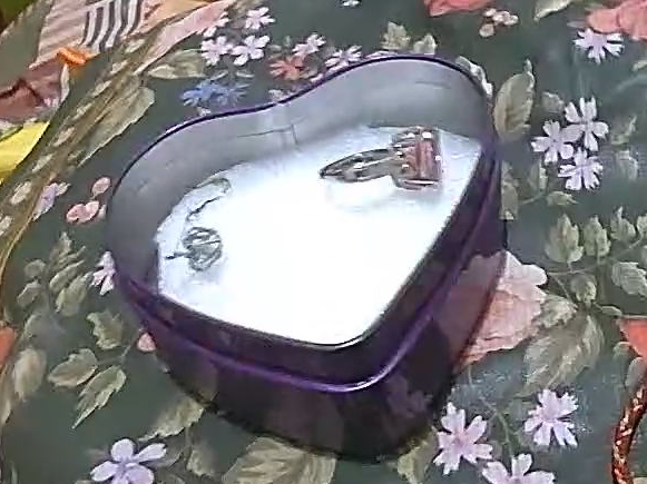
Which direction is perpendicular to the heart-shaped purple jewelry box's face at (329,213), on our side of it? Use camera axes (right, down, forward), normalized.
[-0.36, -0.69, -0.62]
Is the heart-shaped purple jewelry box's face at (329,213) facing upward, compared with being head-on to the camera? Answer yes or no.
Yes
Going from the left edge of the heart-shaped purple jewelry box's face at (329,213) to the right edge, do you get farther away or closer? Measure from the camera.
Closer
